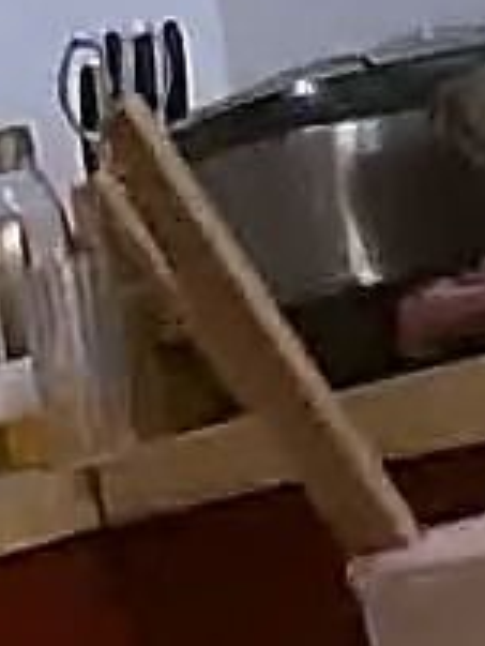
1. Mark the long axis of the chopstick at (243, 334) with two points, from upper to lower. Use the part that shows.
(97, 114) and (392, 555)
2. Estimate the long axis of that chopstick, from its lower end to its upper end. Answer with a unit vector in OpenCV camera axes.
[-0.56, -0.82, 0.06]
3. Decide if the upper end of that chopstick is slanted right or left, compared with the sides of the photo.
left
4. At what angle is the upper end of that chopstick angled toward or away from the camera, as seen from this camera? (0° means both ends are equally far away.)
3 deg away
